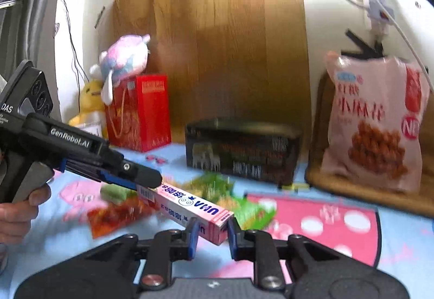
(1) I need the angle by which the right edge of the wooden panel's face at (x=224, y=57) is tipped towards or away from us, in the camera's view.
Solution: 28° towards
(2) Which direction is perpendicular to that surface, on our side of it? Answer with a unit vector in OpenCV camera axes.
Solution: (-0.51, 0.31, -0.80)
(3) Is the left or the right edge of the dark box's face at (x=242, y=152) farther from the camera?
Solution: left
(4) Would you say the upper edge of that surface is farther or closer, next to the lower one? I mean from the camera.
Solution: closer
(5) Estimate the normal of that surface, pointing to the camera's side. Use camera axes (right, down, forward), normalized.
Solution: (-0.47, 0.22, -0.85)
